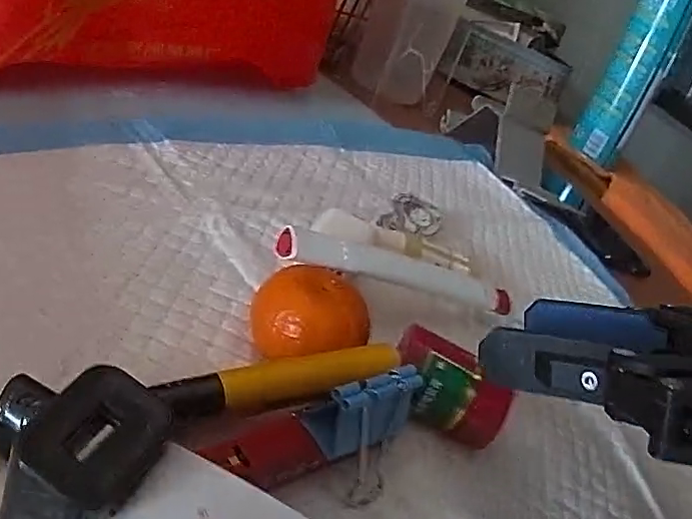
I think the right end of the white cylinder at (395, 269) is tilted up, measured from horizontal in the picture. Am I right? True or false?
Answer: false
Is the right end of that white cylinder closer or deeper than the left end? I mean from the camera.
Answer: deeper
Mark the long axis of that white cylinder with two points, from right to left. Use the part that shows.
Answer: (511, 305) and (277, 240)
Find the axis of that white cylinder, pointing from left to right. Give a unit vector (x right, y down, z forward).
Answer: x=0.75, y=0.16, z=0.64
